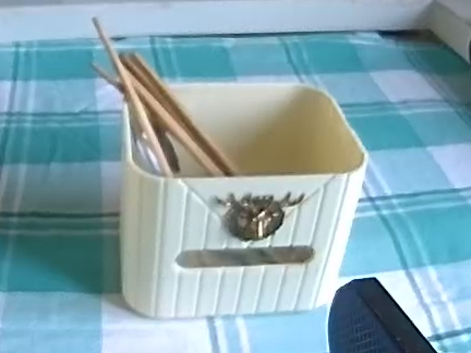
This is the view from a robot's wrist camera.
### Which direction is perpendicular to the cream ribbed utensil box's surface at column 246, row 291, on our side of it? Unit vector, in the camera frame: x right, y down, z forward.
x=0.17, y=0.58, z=-0.79

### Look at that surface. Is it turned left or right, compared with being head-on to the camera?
Right.

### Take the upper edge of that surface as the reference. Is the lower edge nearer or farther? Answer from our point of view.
Farther.

